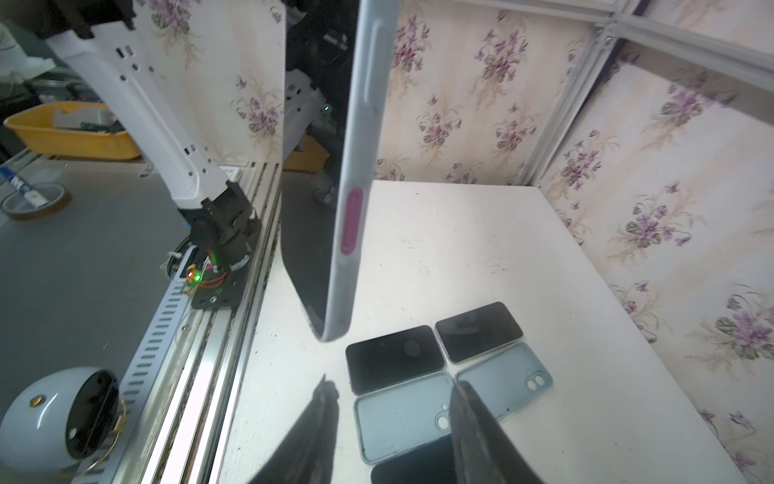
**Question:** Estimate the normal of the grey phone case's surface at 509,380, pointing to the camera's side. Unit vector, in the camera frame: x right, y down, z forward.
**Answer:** [0.11, -0.69, -0.72]

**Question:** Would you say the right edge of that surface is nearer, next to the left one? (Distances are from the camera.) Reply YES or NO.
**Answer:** NO

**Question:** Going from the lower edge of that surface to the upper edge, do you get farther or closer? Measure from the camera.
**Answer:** farther

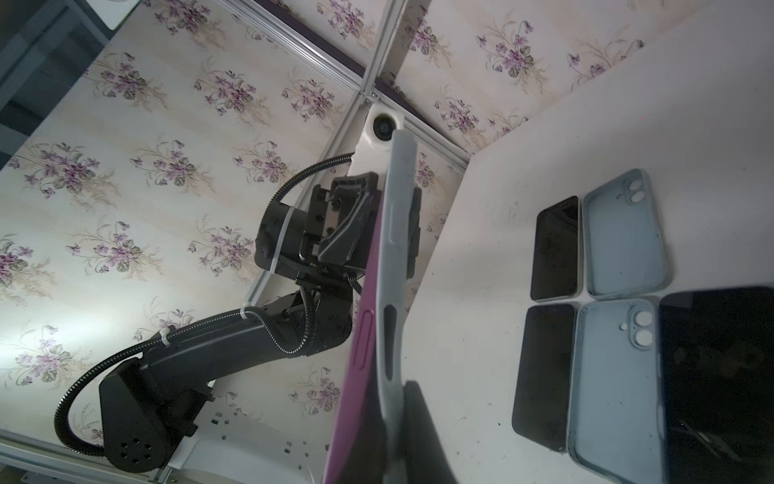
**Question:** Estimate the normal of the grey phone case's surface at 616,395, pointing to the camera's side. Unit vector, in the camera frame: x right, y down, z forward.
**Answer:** [-0.86, -0.46, -0.21]

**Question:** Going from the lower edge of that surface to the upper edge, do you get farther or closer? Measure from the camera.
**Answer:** farther

